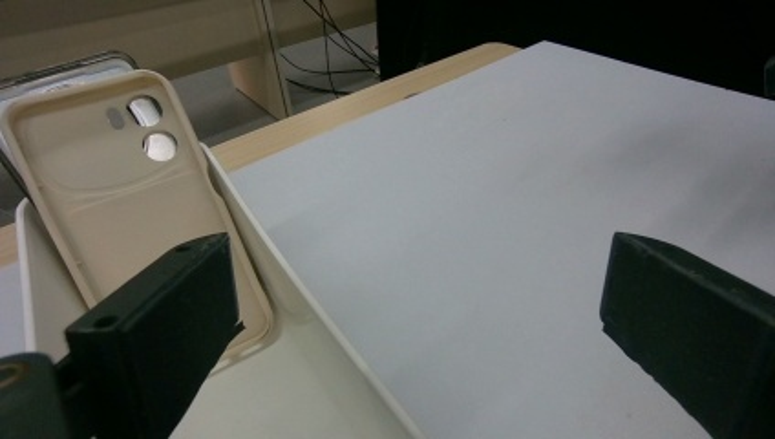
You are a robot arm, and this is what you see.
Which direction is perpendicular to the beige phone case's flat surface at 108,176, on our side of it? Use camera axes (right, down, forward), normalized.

x=0.45, y=-0.04, z=-0.89

